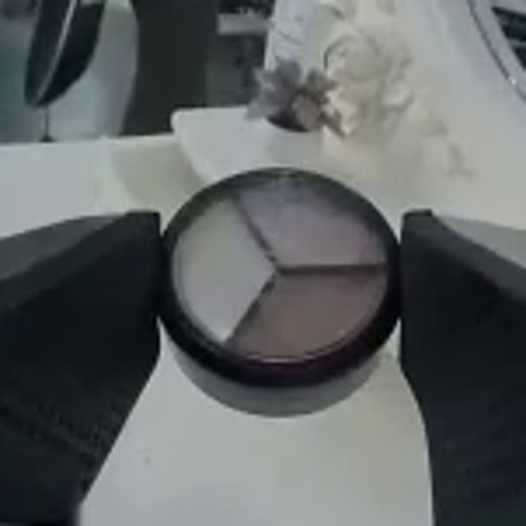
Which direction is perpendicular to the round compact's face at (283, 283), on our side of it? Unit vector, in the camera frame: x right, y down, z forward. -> x=0.01, y=-0.40, z=-0.92
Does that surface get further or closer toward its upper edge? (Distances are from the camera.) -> Further
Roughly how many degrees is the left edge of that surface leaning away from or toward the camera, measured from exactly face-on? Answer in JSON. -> {"direction": "toward", "degrees": 3}
